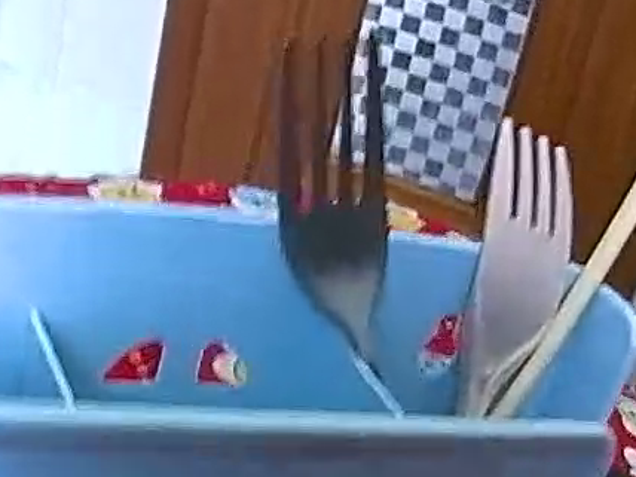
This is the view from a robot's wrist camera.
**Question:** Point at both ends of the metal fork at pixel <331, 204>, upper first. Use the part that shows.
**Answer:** <300, 41> and <354, 370>

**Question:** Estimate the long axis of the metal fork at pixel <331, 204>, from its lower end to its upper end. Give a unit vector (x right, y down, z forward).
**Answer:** [-0.13, -0.94, -0.32]

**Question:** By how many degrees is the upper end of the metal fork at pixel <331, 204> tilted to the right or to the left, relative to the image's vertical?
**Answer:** 9° left

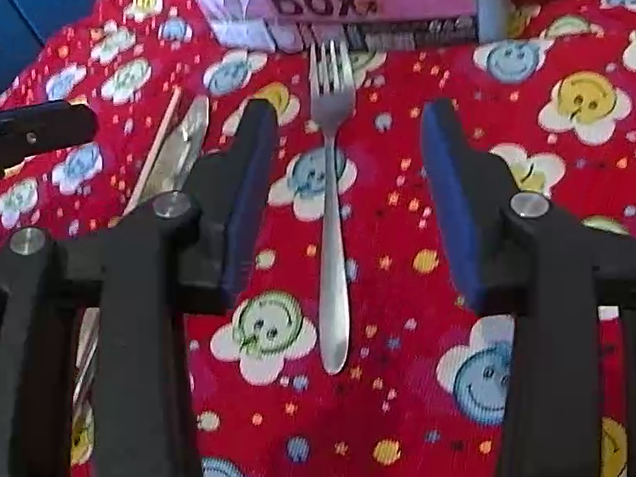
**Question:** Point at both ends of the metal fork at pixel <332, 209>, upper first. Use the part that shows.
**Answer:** <331, 41> and <334, 374>

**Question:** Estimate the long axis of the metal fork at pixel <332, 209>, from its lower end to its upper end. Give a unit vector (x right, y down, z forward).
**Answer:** [0.01, -0.89, 0.45]

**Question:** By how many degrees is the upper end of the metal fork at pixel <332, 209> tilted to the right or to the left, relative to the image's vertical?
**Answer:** 1° left

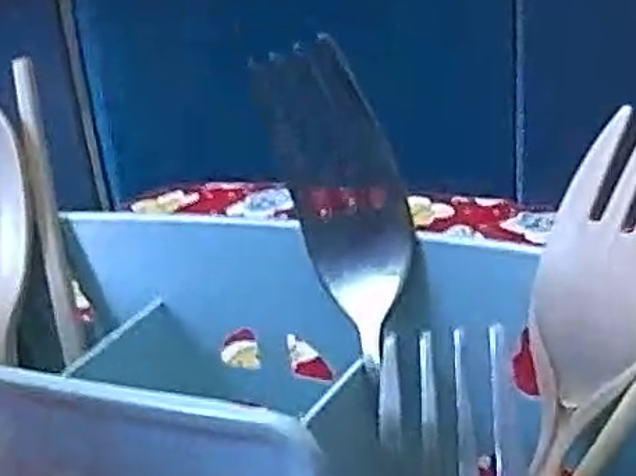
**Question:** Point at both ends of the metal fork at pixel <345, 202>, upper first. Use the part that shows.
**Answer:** <300, 42> and <391, 364>

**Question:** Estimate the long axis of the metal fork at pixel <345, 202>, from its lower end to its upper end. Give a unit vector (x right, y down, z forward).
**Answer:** [-0.28, -0.95, -0.10]

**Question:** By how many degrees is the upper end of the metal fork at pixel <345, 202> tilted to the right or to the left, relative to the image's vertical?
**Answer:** 16° left

